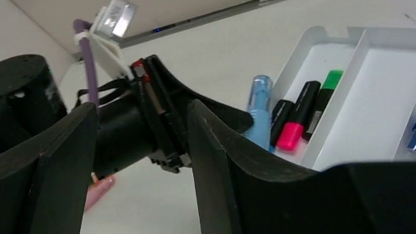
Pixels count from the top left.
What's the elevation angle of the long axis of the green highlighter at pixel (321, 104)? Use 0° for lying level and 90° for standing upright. 0 deg.
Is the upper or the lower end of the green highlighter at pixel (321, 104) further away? The upper end.
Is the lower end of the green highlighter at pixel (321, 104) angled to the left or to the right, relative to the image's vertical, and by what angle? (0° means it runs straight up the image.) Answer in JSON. {"direction": "left", "degrees": 23}
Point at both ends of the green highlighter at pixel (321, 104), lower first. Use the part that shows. (306, 139) and (336, 68)
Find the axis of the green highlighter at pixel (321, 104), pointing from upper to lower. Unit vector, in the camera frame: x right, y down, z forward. [-0.48, 0.82, -0.33]
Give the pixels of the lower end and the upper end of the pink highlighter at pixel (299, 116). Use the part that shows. (284, 151) and (314, 80)
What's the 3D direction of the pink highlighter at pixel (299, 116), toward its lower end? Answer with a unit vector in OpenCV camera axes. [-0.47, 0.82, -0.33]
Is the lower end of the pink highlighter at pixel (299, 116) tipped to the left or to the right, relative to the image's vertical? Left.
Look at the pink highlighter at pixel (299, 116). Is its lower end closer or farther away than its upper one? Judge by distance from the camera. Closer.
